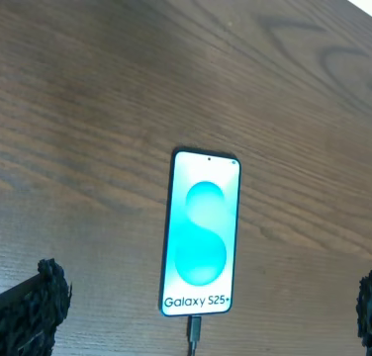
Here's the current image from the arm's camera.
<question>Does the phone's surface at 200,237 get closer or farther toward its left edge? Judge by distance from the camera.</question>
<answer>Closer.</answer>
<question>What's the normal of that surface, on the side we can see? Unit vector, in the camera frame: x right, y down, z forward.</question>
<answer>x=0.35, y=-0.07, z=-0.93</answer>
